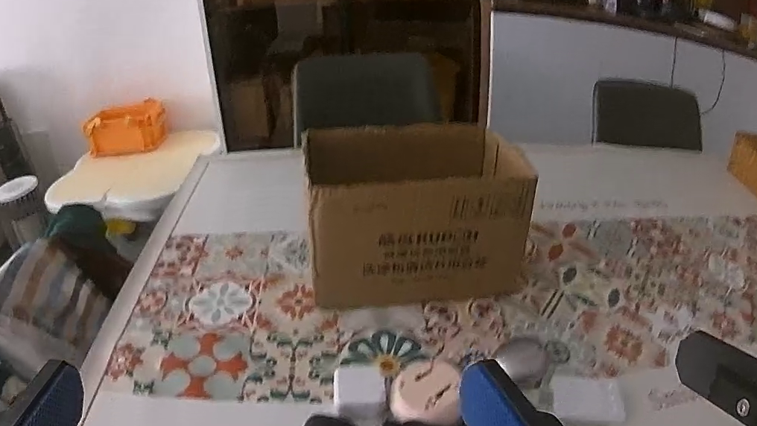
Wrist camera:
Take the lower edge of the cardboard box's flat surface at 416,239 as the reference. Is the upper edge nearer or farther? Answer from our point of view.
Nearer.
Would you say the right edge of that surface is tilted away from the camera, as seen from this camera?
Yep.
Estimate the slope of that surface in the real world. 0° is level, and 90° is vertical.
89 degrees.
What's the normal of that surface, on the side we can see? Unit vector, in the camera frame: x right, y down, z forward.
[0.13, 0.52, -0.85]
